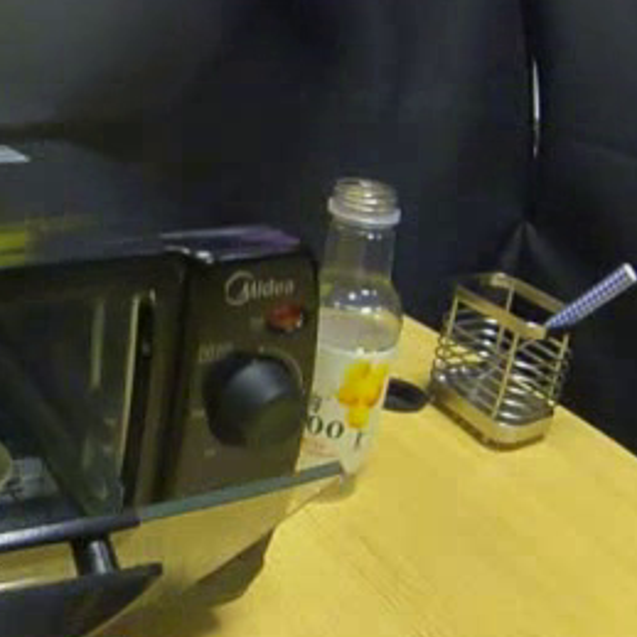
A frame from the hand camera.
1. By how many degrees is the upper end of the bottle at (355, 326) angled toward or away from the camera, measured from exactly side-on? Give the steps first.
Ends: upper (360, 178); lower (333, 473)
Axis, lower to upper (right, down, forward): x=0.09, y=-0.99, z=-0.10
Result: 6 degrees toward the camera.
